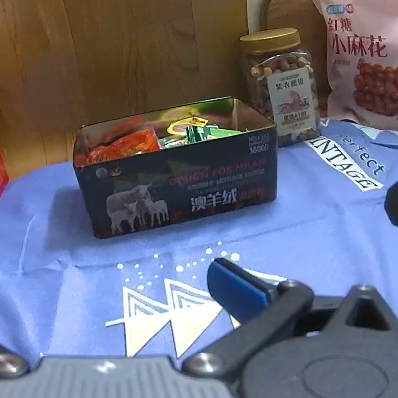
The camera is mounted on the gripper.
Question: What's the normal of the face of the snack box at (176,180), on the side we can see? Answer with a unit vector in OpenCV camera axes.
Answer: (0.26, 0.50, -0.83)

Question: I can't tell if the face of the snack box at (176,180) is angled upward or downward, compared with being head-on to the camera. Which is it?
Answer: downward

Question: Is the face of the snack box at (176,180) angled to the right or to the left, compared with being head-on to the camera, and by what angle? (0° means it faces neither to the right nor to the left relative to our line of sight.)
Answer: to the right by 14°

